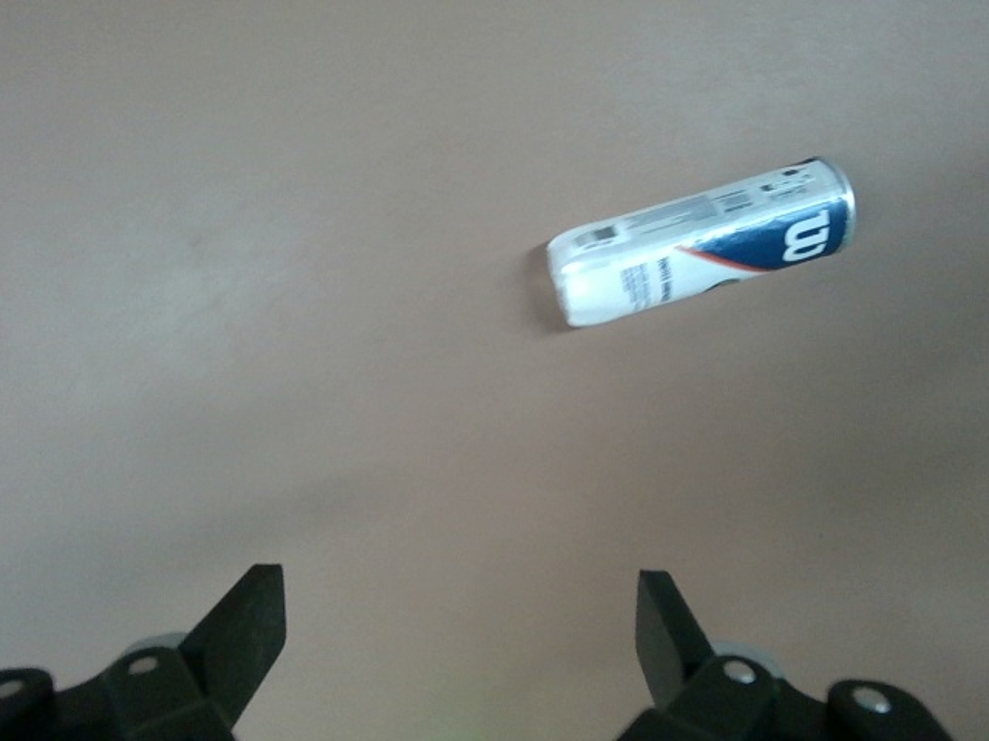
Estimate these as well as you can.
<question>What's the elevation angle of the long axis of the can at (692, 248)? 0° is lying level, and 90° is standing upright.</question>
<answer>0 degrees</answer>
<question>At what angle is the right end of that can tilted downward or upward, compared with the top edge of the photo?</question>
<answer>18 degrees upward</answer>
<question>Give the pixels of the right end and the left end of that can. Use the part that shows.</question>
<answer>(853, 196) and (554, 293)</answer>
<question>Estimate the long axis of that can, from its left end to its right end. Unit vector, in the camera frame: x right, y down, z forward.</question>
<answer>x=0.95, y=-0.31, z=-0.05</answer>
